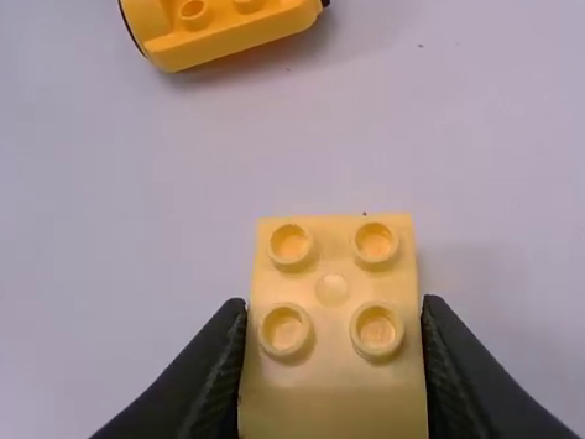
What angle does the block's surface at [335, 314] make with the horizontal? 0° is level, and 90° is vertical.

5°.

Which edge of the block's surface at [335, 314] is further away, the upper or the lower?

Upper.

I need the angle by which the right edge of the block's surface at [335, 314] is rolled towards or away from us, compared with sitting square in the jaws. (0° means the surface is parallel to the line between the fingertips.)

3° towards.

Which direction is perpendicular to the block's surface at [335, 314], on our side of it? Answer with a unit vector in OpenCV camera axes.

(-0.13, -0.46, -0.88)

